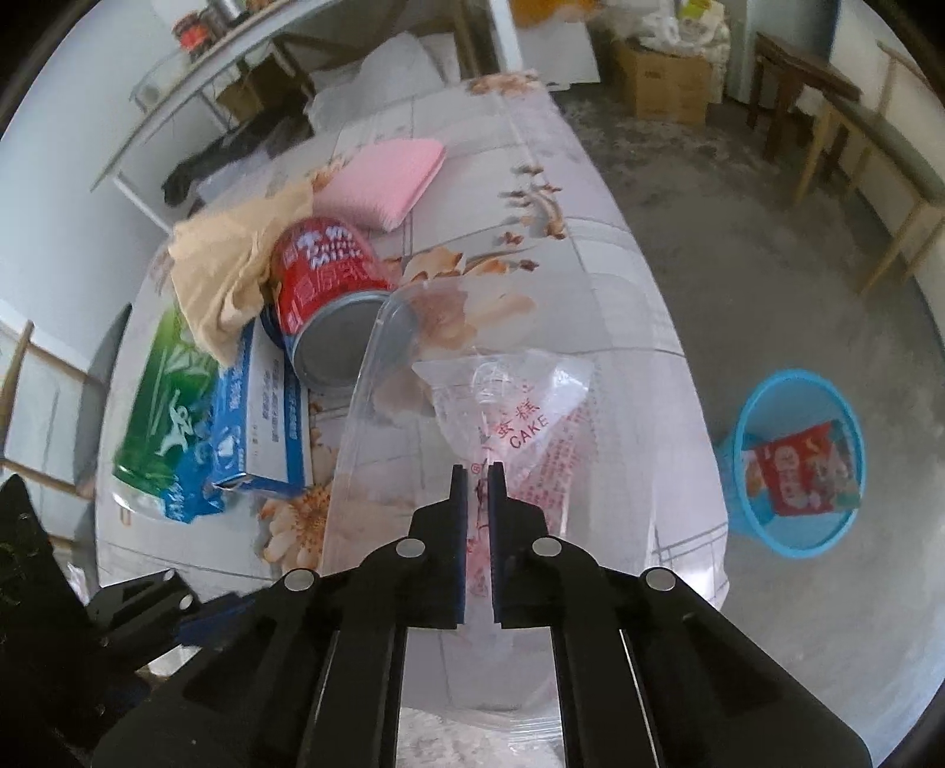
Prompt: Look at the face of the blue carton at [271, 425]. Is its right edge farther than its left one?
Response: yes

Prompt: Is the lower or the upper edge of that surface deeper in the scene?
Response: the upper edge

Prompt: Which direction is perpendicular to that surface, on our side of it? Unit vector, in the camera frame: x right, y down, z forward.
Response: (0.91, -0.31, -0.26)

